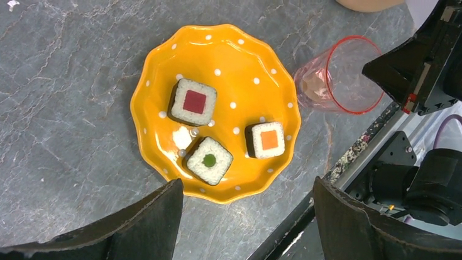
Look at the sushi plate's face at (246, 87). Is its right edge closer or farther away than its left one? farther away
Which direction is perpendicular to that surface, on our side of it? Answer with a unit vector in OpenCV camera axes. (0.37, -0.05, -0.93)
